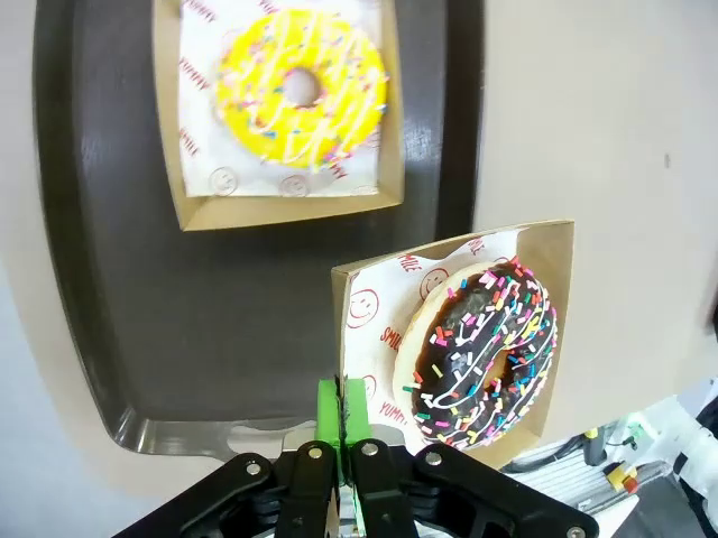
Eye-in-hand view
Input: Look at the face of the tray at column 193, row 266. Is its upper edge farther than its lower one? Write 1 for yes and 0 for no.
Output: 0
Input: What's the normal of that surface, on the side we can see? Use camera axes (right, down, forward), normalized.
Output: [0.23, 0.36, -0.90]
